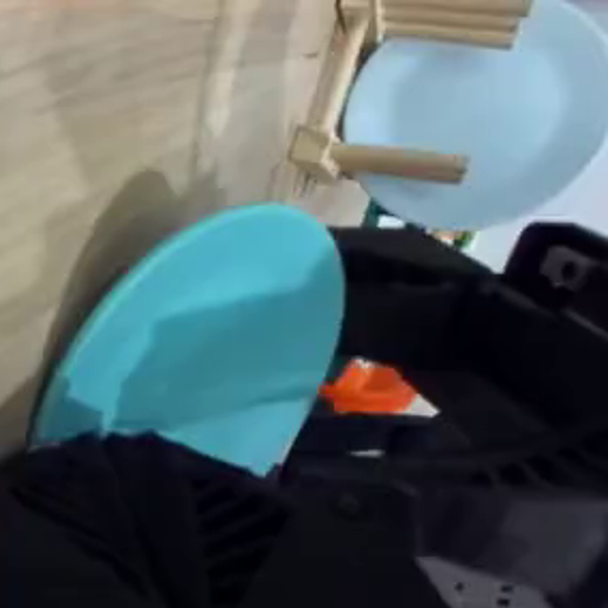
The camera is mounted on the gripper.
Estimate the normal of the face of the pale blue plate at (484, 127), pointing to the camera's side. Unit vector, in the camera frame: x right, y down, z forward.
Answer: [0.04, 0.06, -1.00]
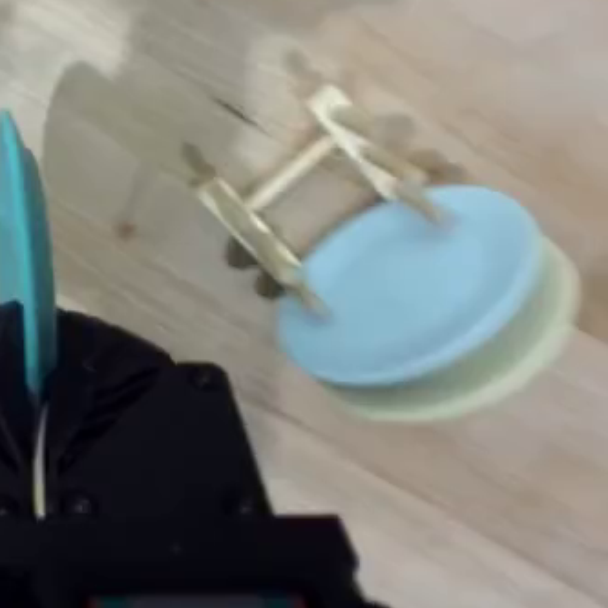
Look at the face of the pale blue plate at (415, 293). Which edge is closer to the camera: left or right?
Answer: The right edge
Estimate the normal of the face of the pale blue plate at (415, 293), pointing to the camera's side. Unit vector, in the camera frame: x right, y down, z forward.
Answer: [-0.52, -0.61, -0.60]
